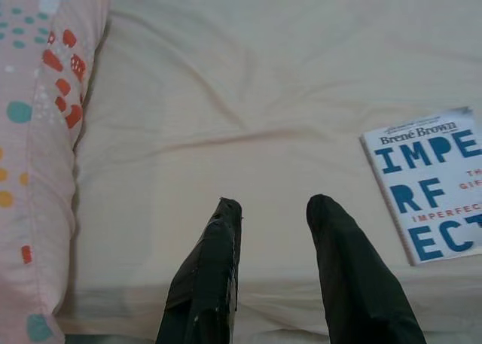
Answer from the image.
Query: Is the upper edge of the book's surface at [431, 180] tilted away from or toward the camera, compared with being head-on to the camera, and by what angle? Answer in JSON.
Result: {"direction": "away", "degrees": 30}
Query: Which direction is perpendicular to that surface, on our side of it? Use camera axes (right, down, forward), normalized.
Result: (-0.21, -0.50, -0.84)
